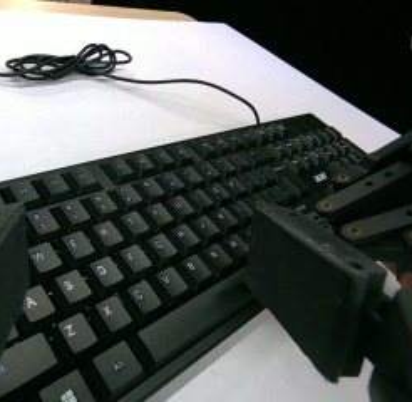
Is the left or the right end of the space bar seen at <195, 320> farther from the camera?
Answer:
the right end
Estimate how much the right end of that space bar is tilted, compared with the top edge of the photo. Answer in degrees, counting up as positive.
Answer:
33
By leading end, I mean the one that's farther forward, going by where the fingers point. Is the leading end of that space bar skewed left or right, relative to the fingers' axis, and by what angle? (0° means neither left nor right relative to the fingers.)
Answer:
52 degrees right
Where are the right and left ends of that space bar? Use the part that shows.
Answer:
<252, 283> and <138, 357>
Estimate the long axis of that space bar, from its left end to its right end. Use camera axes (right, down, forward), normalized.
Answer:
x=0.61, y=-0.23, z=0.75
